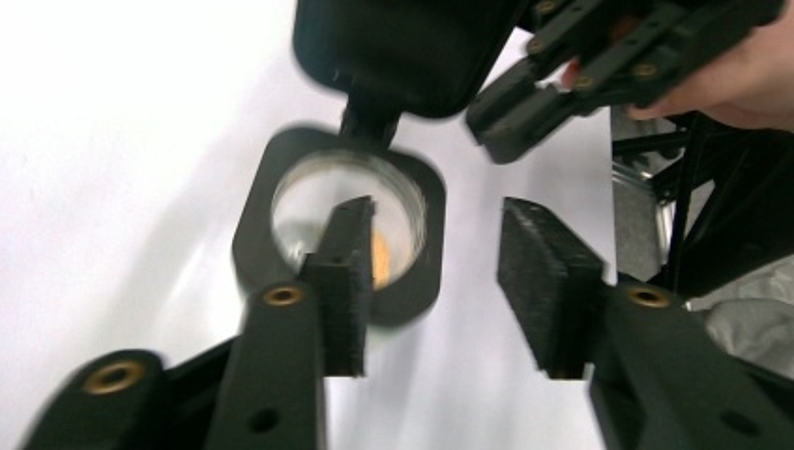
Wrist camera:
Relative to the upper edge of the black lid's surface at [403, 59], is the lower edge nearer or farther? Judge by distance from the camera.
Farther
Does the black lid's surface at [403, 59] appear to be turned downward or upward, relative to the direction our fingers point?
Down
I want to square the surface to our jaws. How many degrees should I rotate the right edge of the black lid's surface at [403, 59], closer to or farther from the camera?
Turn it 7 degrees farther from the camera
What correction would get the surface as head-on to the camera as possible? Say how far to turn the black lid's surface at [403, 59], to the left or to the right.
Turn it 7 degrees right
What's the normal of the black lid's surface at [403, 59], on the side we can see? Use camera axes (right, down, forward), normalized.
x=-0.12, y=0.77, z=-0.62
